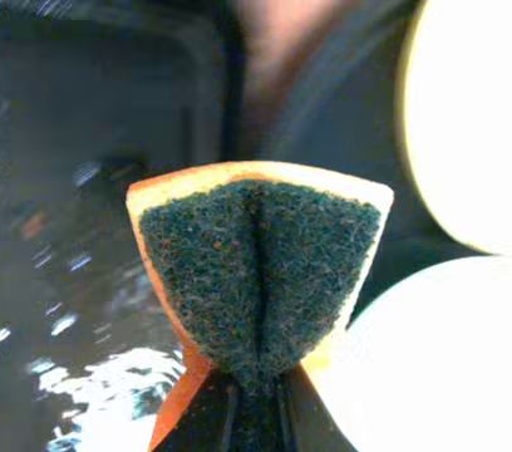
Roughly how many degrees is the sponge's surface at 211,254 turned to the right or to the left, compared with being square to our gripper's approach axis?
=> 4° to the right.
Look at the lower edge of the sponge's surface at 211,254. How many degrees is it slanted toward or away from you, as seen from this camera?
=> 4° away from me.
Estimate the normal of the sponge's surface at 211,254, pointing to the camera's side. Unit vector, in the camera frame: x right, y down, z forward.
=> (0.06, 0.01, -1.00)
